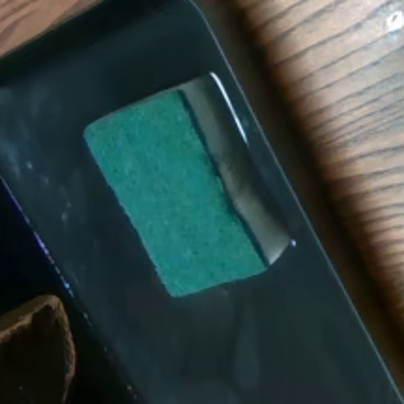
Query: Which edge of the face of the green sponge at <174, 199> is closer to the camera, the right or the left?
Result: the right edge
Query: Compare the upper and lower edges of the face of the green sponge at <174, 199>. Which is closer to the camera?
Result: the upper edge
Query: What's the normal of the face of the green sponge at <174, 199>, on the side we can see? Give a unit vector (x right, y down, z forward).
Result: x=-0.44, y=0.44, z=-0.78
